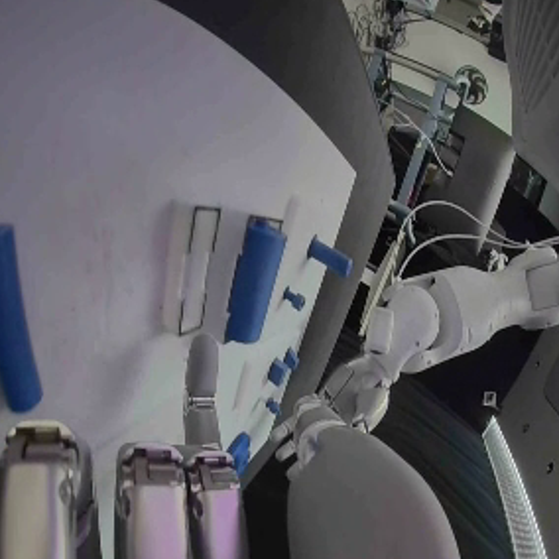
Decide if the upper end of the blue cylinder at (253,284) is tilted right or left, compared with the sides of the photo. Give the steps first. Ends: upper (268,222); lower (239,345)
Result: Right.
